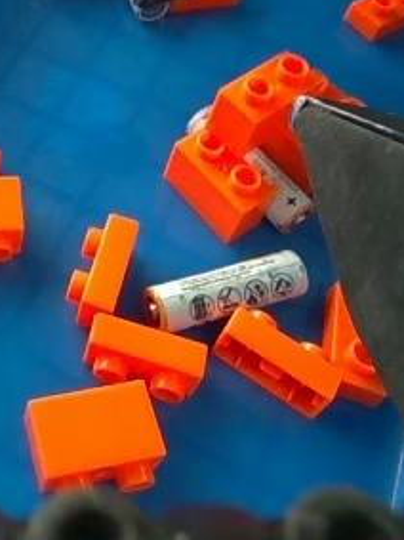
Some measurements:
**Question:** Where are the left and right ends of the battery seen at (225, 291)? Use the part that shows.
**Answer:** (148, 314) and (304, 267)

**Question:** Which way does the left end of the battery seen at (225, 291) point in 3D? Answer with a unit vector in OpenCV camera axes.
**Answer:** [-0.89, 0.28, -0.37]

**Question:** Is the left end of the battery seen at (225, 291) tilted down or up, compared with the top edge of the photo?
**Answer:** Down.

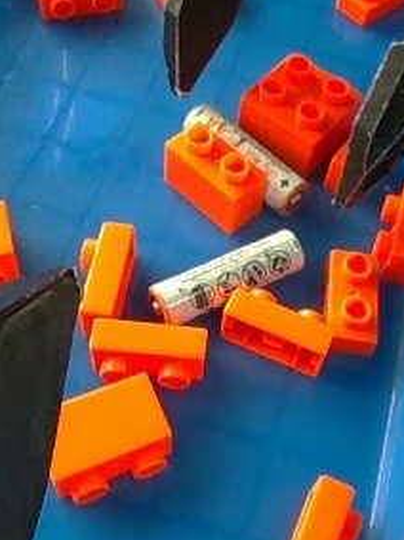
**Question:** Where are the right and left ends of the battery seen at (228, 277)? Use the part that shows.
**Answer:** (301, 245) and (154, 310)

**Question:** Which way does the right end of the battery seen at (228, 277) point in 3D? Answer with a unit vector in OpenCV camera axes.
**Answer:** [0.88, -0.38, 0.27]

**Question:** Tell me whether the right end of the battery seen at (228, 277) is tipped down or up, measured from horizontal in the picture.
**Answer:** Up.

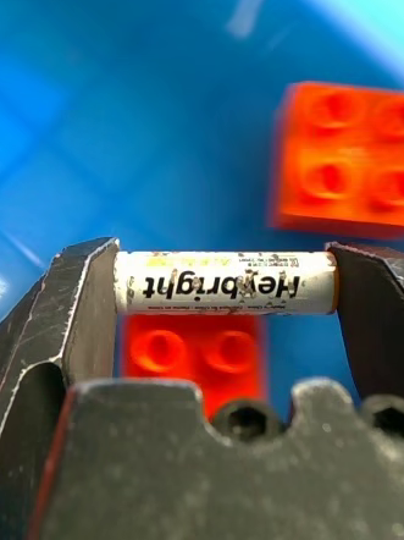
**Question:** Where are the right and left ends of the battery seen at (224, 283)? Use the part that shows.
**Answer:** (337, 286) and (114, 280)

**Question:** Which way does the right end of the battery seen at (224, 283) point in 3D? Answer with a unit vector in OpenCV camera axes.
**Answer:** [1.00, 0.03, 0.05]

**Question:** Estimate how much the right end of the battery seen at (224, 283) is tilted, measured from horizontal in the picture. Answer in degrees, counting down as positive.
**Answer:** 1

